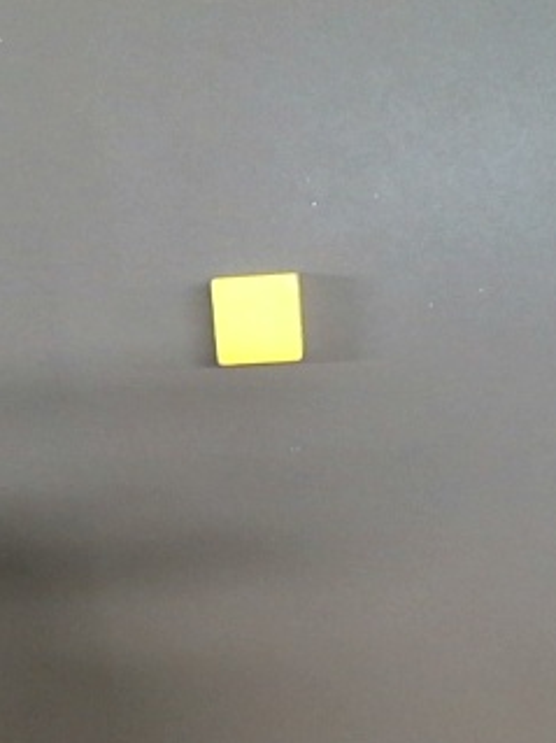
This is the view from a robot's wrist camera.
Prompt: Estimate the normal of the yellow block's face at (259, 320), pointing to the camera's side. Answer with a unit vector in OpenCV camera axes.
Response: (-0.06, 0.06, -1.00)

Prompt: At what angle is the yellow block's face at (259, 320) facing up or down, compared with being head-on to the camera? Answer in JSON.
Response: {"direction": "none", "degrees": 0}

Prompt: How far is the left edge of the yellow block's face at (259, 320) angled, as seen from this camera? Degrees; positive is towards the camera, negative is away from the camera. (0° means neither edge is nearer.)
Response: -5

